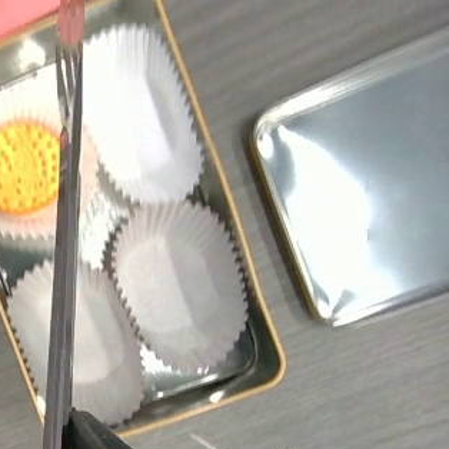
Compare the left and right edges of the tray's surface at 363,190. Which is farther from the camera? right
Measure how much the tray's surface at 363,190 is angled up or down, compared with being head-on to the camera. up by 9 deg
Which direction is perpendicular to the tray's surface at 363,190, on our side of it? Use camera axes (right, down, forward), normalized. (0.25, -0.10, -0.96)
